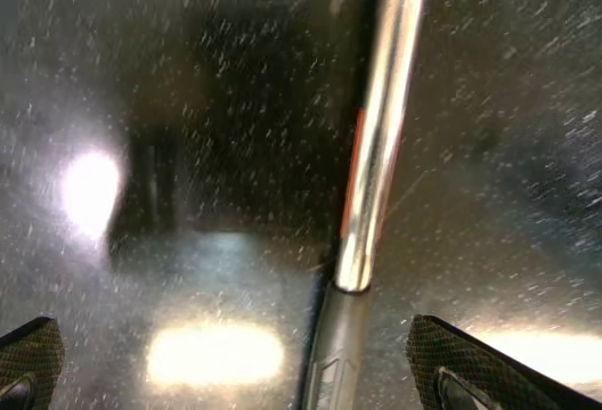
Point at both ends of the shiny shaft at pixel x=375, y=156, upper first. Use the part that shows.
x=402, y=0 and x=351, y=292
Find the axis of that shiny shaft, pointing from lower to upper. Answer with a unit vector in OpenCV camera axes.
[0.10, -0.93, -0.37]
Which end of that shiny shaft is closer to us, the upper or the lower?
The upper end.
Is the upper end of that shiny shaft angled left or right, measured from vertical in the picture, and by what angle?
Right by 10 degrees.
